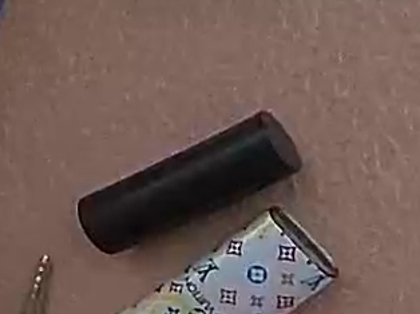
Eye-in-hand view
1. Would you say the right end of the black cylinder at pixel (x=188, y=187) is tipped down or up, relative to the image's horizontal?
Up.
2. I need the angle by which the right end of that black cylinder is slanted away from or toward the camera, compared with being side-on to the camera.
Toward the camera by 21 degrees.
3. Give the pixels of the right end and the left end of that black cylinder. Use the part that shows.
(x=288, y=135) and (x=85, y=233)
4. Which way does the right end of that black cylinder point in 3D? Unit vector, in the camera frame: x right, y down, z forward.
(0.83, -0.46, -0.32)
